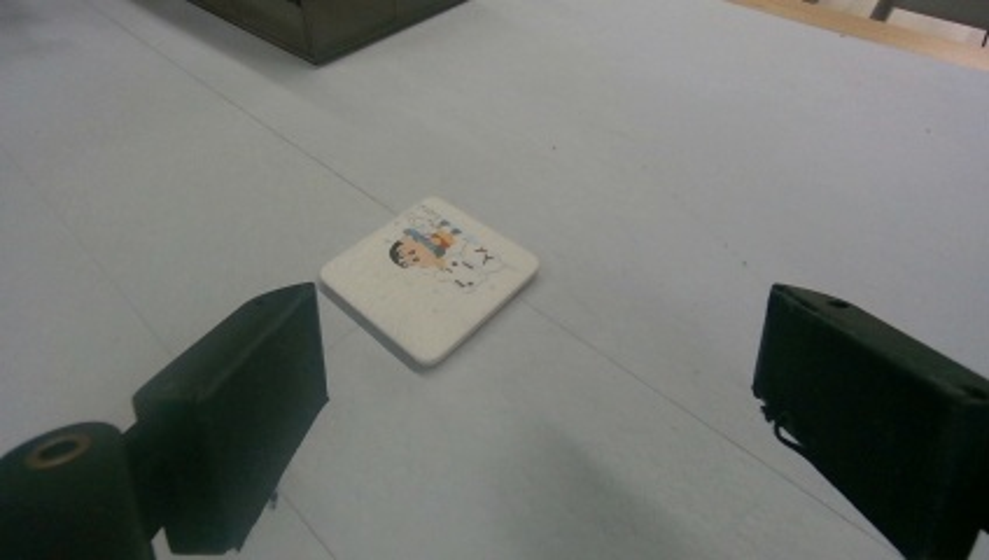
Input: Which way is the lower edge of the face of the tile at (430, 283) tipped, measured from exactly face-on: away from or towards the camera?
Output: towards
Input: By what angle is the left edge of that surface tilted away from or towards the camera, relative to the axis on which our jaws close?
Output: away by 1 degree
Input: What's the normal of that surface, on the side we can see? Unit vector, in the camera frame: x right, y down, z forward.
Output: [-0.01, -0.62, -0.79]
